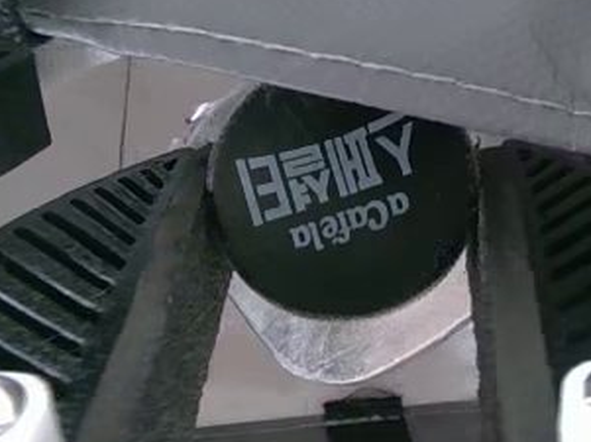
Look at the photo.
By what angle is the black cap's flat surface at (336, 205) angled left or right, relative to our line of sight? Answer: 5° left
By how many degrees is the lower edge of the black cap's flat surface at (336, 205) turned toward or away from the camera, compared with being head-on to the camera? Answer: 1° away from the camera
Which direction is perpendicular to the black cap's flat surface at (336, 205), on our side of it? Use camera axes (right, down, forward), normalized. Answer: x=-0.13, y=0.03, z=-0.99
